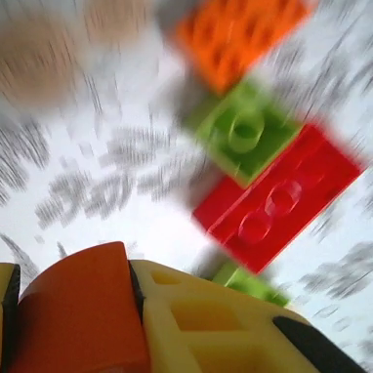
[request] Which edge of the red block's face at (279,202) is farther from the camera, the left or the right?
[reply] the right edge
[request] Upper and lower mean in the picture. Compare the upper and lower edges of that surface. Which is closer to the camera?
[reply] the upper edge
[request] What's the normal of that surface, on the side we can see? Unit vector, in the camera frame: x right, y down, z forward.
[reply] [0.26, 0.26, -0.93]
